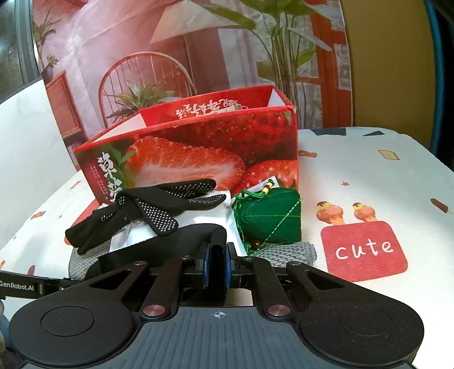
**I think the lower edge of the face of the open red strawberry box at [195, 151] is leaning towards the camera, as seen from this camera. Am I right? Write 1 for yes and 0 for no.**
0

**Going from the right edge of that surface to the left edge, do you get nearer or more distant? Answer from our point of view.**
More distant

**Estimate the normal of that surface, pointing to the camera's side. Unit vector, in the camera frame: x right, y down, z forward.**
[-0.13, 0.53, -0.84]

